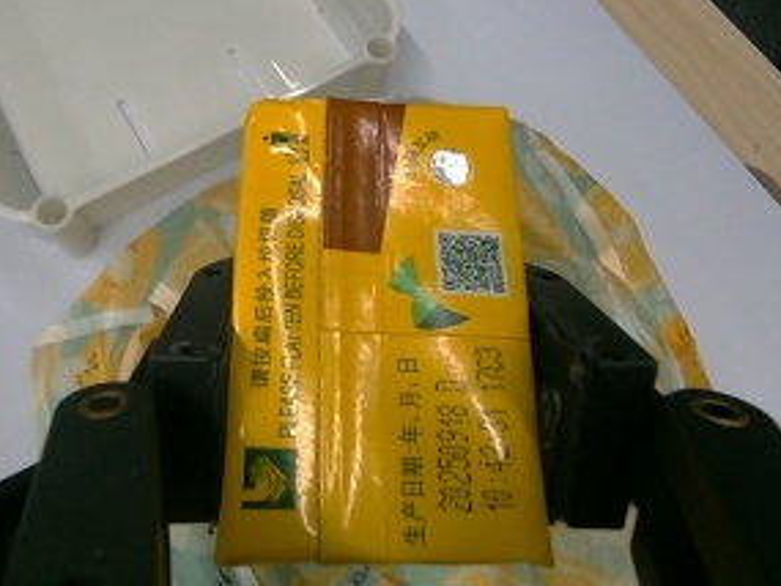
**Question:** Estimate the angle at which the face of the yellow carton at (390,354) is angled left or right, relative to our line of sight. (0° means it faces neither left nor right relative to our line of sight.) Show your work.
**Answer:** Normal (right, down, forward): x=0.15, y=-0.27, z=-0.95
Result: 9 degrees right

